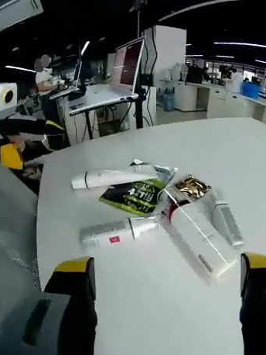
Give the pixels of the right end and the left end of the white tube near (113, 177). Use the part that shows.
(156, 171) and (71, 183)
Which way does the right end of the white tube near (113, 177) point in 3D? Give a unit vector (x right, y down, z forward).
x=0.98, y=-0.13, z=0.12
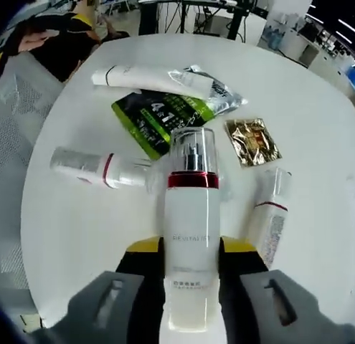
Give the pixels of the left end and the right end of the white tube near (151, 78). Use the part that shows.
(92, 76) and (210, 89)
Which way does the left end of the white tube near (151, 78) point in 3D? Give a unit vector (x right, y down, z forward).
x=-0.98, y=-0.20, z=-0.01
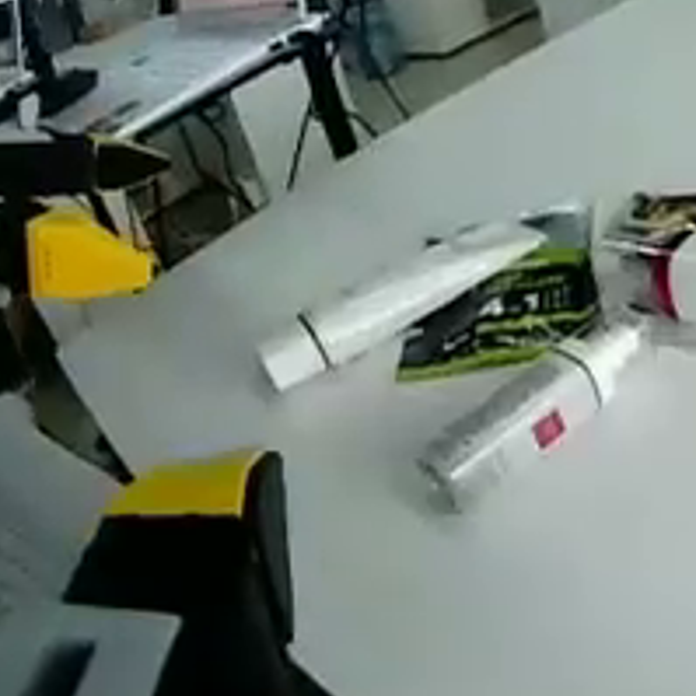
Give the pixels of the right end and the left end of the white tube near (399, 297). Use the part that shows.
(535, 220) and (265, 372)
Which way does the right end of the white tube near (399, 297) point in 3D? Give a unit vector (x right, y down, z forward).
x=0.85, y=-0.49, z=0.17
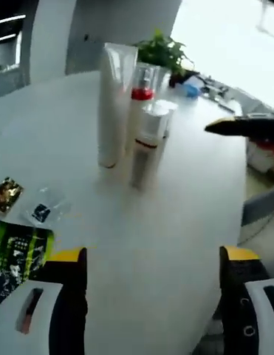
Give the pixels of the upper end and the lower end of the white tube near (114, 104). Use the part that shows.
(121, 43) and (111, 167)
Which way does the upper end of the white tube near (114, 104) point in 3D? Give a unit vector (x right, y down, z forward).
x=0.12, y=-0.73, z=-0.68
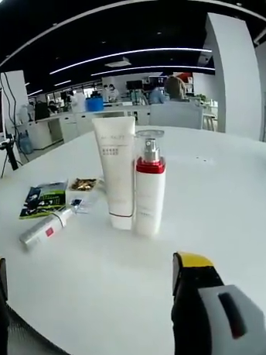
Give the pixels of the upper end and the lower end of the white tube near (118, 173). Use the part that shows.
(111, 116) and (122, 229)
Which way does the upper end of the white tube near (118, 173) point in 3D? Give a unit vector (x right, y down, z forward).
x=-0.04, y=-0.91, z=-0.41
